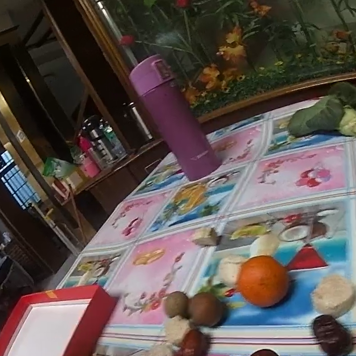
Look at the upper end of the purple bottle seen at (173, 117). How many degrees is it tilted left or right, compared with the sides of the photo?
30° left
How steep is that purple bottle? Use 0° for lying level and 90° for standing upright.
88°
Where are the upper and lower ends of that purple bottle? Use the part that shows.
(141, 61) and (207, 174)
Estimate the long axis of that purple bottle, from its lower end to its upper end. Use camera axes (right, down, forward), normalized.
x=-0.51, y=-0.81, z=-0.29
